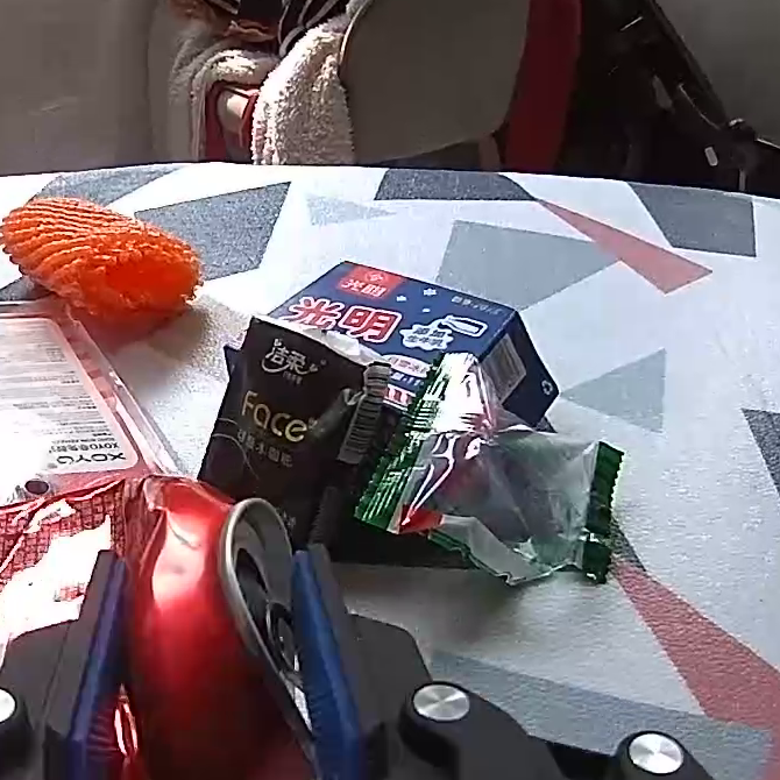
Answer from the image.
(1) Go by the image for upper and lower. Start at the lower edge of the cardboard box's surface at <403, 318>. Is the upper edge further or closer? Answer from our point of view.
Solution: Further.
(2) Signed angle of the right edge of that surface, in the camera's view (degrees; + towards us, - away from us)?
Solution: 1
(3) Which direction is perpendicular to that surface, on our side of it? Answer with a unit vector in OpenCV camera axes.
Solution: [-0.01, -0.80, -0.61]
